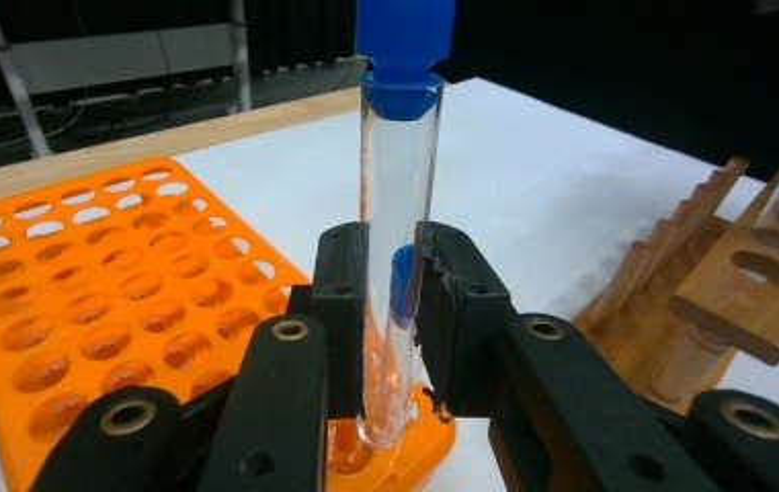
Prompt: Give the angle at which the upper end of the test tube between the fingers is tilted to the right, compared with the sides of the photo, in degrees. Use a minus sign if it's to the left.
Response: 3

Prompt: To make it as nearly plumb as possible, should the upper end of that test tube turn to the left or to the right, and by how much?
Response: turn it 6 degrees right

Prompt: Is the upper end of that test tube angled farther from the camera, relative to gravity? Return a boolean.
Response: true

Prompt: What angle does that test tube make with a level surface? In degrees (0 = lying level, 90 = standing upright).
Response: 80 degrees

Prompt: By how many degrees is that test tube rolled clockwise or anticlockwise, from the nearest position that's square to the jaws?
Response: 0 degrees

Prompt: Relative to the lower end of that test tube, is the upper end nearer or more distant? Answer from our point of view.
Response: nearer

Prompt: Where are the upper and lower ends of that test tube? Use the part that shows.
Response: <404, 74> and <382, 446>

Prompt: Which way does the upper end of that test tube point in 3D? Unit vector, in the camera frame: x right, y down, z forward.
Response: x=0.05, y=-0.87, z=-0.49

